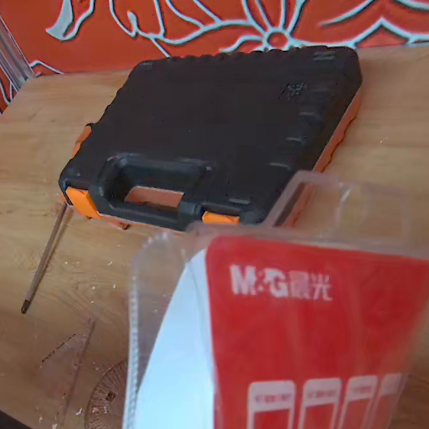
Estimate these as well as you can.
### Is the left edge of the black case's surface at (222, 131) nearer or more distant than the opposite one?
More distant

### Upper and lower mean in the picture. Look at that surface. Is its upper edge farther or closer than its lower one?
Farther

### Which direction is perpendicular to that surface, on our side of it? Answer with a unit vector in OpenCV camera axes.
x=-0.29, y=-0.68, z=-0.68

